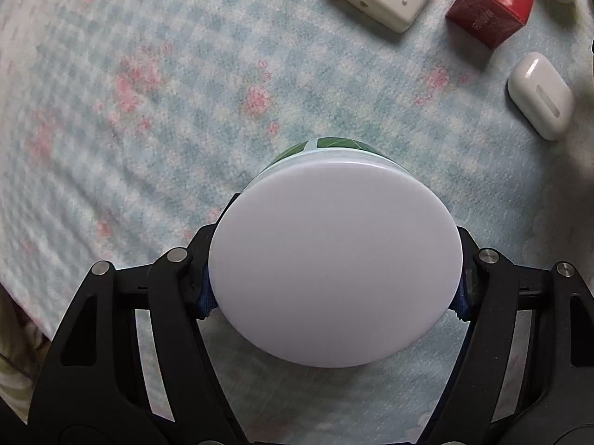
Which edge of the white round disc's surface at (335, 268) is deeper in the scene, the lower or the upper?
The lower edge.
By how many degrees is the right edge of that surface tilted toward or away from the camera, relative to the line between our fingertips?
Away from the camera by 2°.
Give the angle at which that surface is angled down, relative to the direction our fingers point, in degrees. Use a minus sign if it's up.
-20
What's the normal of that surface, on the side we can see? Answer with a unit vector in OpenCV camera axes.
(-0.08, 0.24, -0.97)
